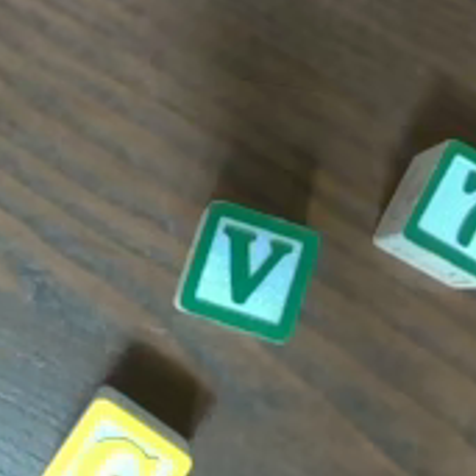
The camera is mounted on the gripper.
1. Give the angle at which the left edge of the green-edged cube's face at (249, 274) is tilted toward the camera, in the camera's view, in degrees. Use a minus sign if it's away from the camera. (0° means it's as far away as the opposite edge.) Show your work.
Normal (right, down, forward): x=0.10, y=-0.06, z=-0.99
Result: 6
